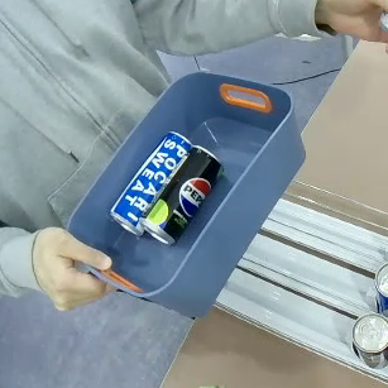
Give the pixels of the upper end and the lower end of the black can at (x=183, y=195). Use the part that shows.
(x=211, y=153) and (x=155, y=238)
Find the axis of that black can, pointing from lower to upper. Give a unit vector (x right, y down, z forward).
[0.53, -0.82, 0.22]
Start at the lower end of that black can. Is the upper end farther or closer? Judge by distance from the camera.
farther
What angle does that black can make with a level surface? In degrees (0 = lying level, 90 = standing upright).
3 degrees
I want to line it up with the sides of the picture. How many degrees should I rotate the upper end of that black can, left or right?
turn it 33 degrees left
